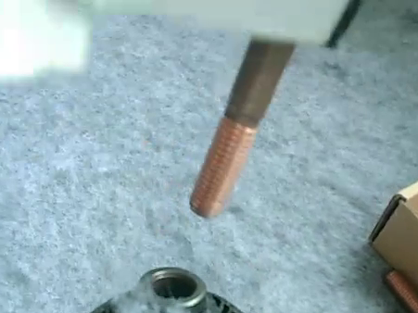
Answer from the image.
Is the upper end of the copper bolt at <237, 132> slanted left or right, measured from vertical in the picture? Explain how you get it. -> Ends: upper <275, 38>; lower <202, 216>
Result: Right.
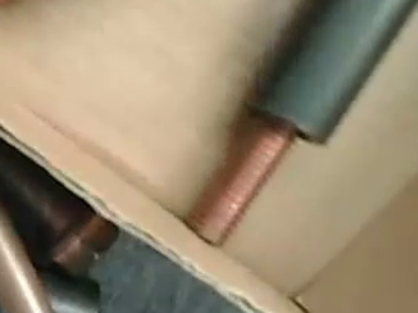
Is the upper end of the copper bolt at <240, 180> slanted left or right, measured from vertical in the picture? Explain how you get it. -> Ends: upper <282, 121>; lower <201, 237>
Result: Right.
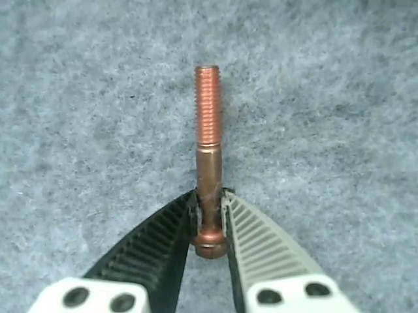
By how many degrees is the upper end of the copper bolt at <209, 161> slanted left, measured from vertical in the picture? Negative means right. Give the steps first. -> Ends: upper <207, 66>; lower <210, 258>
Result: 1
